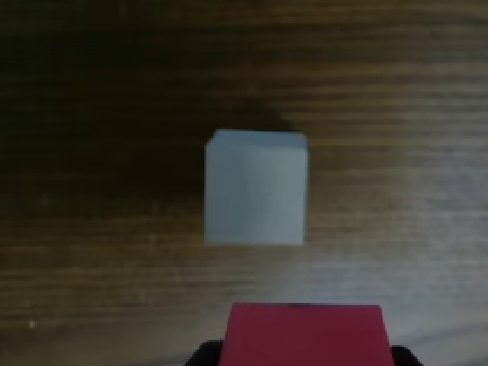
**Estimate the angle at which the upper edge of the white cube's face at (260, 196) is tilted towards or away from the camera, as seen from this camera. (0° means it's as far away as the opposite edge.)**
Towards the camera by 7°

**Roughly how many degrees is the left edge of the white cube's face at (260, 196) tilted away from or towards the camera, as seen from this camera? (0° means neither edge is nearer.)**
Away from the camera by 2°

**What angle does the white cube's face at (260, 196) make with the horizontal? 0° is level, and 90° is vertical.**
8°

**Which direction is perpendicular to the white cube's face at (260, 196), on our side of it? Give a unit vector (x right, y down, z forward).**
x=-0.06, y=0.09, z=-0.99

